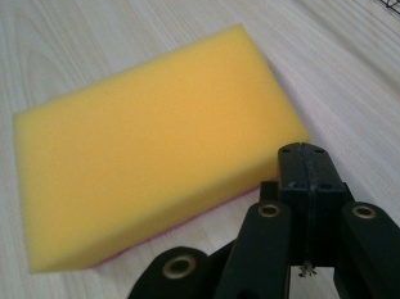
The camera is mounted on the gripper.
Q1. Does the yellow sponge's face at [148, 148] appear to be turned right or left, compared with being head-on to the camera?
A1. left

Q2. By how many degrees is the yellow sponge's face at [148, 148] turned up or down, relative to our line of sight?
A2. 25 degrees up

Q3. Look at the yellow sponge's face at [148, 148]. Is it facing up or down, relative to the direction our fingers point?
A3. up

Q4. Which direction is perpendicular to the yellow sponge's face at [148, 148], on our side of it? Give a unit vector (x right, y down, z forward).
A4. x=-0.30, y=-0.38, z=-0.87

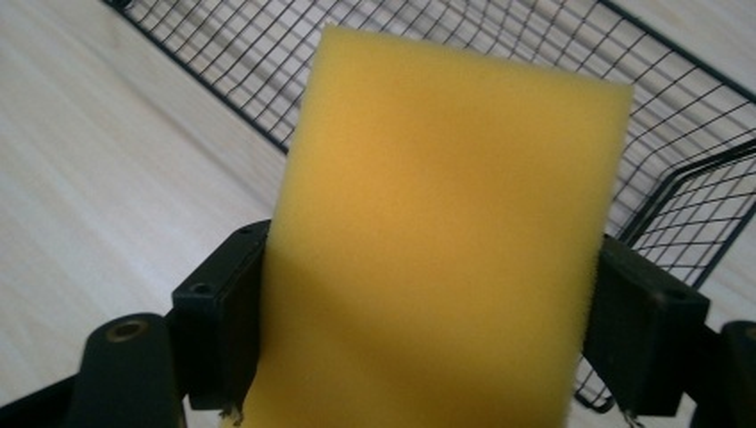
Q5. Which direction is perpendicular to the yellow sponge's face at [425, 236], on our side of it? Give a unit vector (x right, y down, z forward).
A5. x=-0.07, y=0.02, z=-1.00

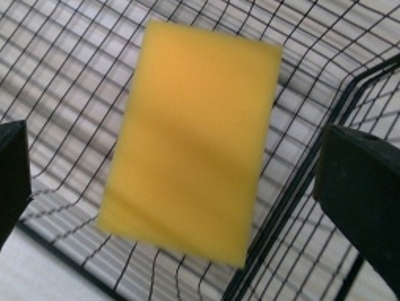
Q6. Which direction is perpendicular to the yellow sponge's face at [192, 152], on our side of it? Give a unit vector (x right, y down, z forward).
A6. x=0.09, y=-0.13, z=-0.99

